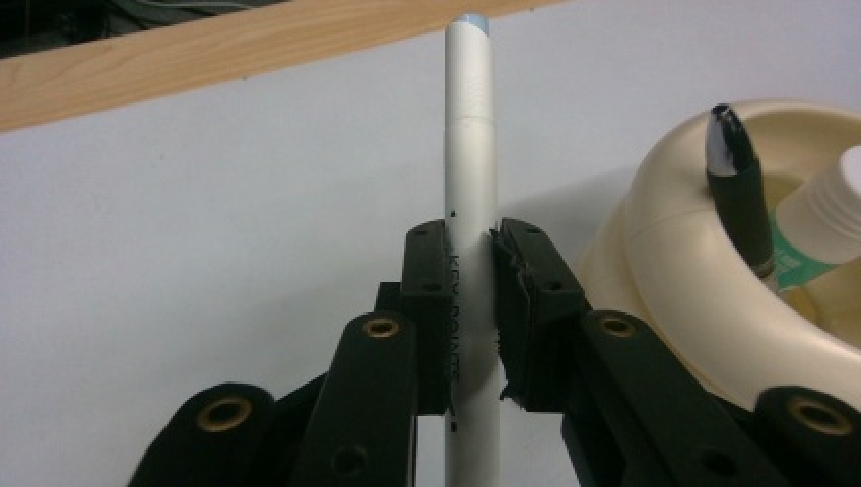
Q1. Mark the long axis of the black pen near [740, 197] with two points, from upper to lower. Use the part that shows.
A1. [715, 106] and [765, 290]

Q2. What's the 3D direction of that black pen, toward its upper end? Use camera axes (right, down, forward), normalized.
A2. (-0.56, -0.63, -0.53)

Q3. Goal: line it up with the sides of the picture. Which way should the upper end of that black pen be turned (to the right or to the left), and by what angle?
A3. Turn it 15 degrees right.

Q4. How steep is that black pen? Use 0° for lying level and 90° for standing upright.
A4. 48 degrees.

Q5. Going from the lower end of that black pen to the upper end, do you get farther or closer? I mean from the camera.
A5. Closer.

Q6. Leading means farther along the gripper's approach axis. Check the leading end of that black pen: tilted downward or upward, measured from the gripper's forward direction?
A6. Down.

